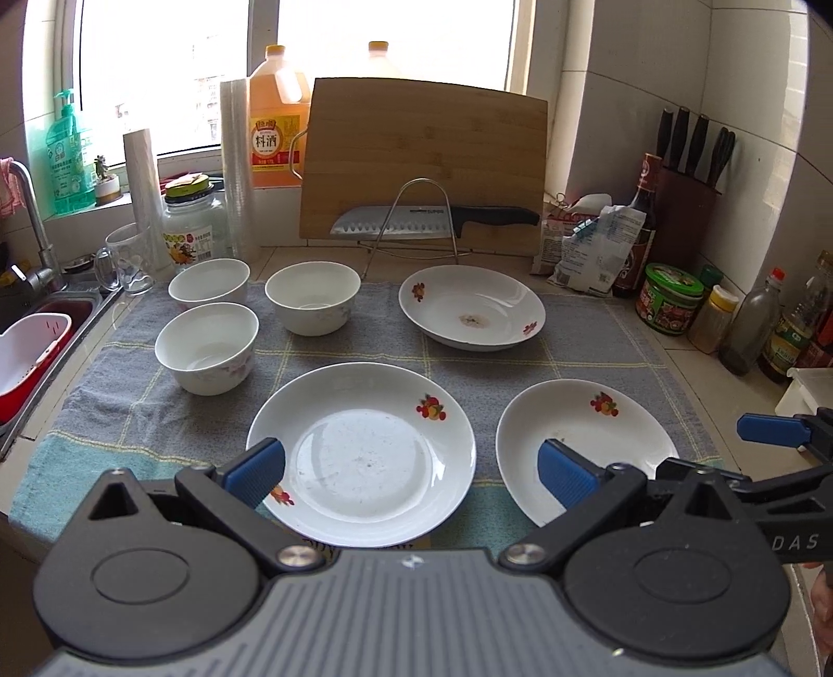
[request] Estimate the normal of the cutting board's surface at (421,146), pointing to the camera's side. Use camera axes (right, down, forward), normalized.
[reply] x=0.06, y=0.25, z=-0.97
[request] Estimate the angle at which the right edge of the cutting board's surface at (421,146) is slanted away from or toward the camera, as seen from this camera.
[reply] 4° away
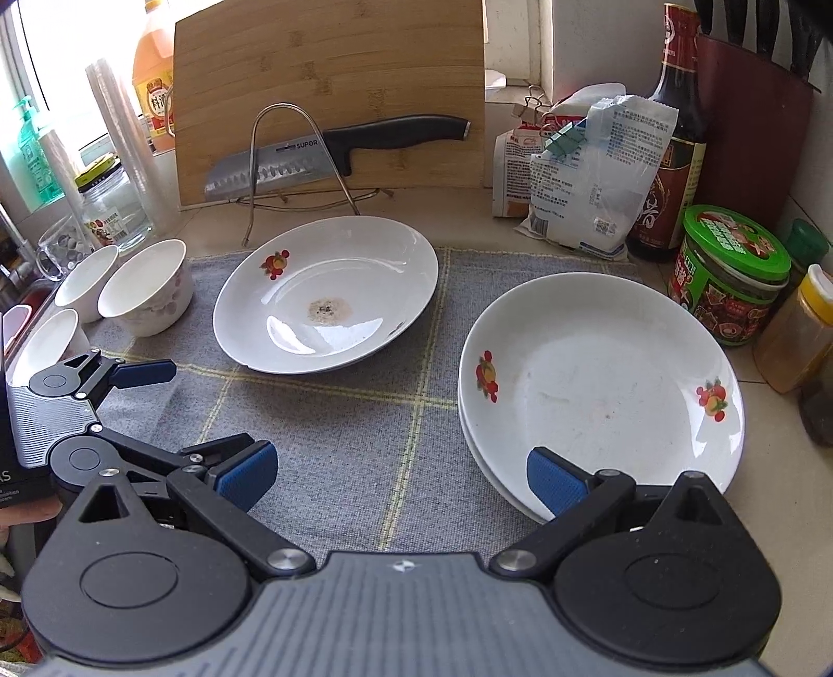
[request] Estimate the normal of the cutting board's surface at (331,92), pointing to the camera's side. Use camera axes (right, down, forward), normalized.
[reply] x=-0.21, y=0.43, z=-0.88
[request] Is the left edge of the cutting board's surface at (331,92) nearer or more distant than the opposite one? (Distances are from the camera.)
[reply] More distant
